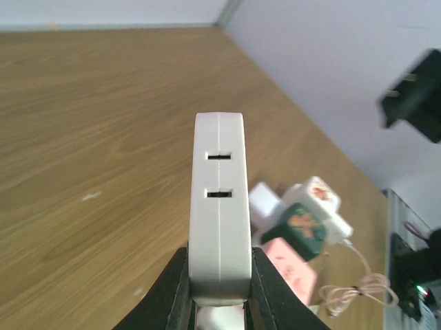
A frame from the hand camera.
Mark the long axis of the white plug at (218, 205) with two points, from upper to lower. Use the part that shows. (220, 112) and (216, 305)
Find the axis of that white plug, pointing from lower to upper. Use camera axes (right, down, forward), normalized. [0.02, -0.90, 0.44]
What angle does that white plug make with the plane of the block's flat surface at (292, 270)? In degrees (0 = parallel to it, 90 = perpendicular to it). 15°
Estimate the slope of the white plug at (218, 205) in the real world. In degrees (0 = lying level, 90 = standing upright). 13°
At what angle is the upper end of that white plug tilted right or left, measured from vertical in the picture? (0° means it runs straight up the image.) 1° right
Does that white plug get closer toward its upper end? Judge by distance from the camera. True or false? false
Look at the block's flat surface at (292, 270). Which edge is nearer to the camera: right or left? left
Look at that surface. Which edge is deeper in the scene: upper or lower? upper
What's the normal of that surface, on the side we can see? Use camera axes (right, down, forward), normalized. [0.52, -0.58, -0.62]
